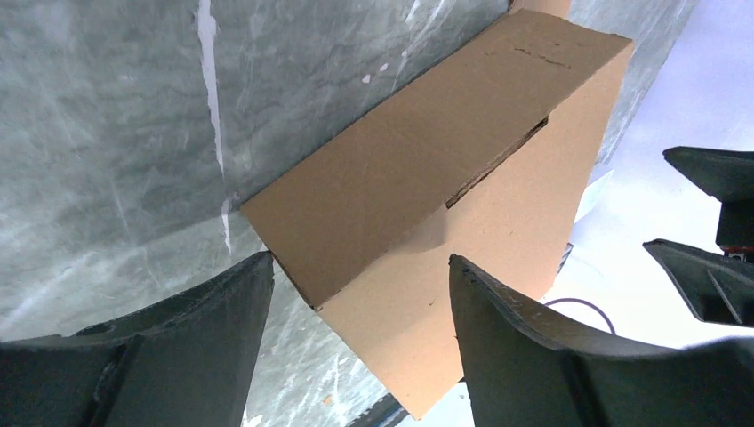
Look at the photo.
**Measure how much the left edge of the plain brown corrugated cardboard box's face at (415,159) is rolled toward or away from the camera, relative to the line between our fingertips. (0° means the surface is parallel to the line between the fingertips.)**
Away by 12°

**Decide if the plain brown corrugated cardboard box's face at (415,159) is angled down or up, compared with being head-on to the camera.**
Up

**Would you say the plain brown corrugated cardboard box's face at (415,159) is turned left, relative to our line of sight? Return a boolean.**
True

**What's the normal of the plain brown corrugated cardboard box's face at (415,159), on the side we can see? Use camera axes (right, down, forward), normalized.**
[-0.19, -0.57, -0.80]

